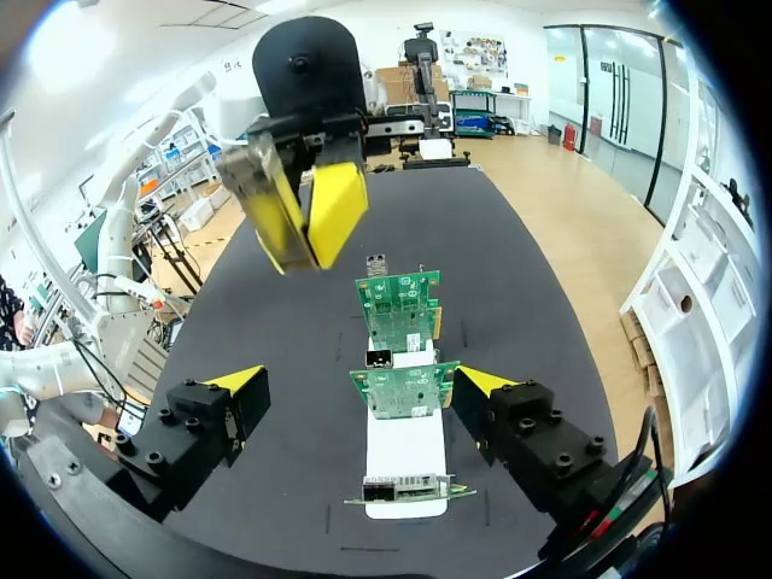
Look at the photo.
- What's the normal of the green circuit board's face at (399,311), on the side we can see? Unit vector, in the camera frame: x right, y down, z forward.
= [0.05, 0.73, -0.69]
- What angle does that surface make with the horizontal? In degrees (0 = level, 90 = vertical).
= 89 deg
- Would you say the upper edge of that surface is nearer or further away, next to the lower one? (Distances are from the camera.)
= Nearer
